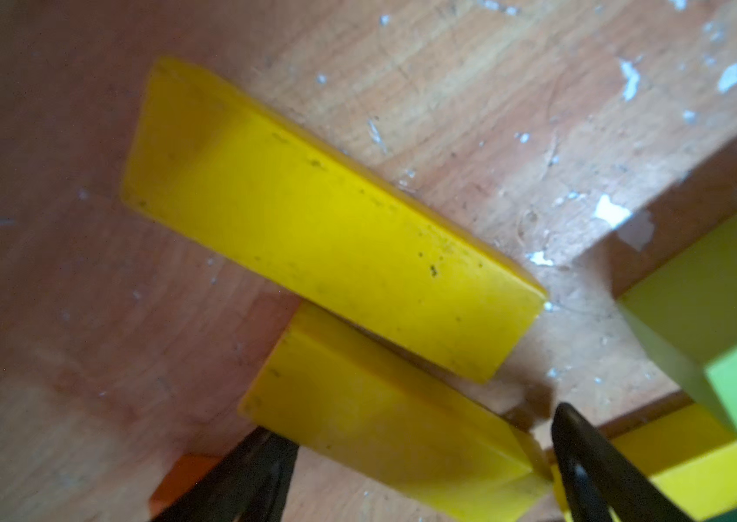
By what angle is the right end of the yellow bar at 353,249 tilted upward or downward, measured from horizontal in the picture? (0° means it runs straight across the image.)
Down by 28°.

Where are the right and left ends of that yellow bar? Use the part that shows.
526,342 and 119,123

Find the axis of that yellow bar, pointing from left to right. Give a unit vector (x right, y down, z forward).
(0.89, 0.45, 0.04)

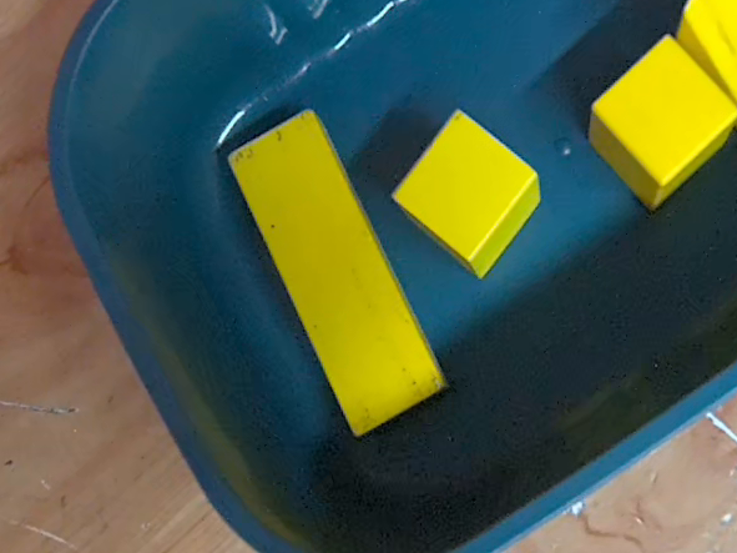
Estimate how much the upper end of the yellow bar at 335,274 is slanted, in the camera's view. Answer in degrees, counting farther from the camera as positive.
16

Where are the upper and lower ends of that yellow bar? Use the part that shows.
270,128 and 397,415

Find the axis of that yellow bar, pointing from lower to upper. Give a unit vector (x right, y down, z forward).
(-0.41, -0.87, 0.25)

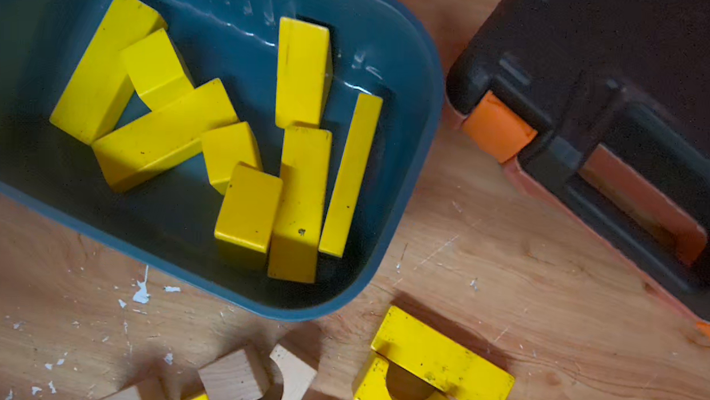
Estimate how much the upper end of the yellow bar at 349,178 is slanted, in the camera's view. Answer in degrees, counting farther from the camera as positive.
17

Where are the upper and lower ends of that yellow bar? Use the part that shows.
372,95 and 329,254

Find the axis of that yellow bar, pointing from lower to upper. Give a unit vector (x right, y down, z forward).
(0.27, -0.93, 0.24)

